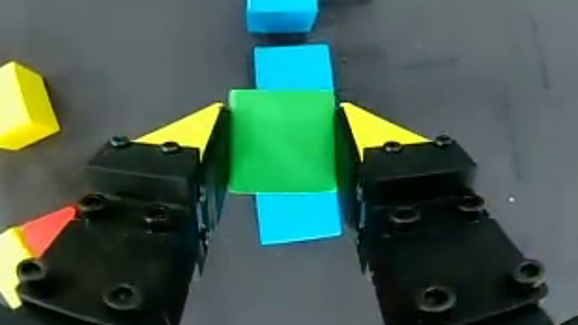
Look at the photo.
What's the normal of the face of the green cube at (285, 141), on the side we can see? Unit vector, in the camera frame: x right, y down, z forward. x=0.08, y=0.02, z=-1.00
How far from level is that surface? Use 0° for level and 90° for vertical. 3 deg
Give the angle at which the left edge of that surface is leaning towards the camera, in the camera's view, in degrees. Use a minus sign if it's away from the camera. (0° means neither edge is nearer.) 4
